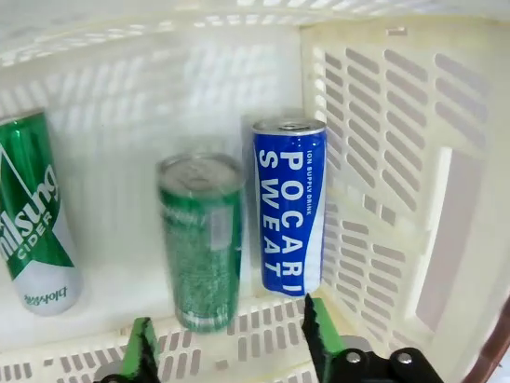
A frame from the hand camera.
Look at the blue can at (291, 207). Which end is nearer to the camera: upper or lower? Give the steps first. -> Ends: upper (289, 118); lower (290, 295)
Axis, lower to upper (right, down, forward): [-0.06, -0.93, -0.36]
Result: The upper end
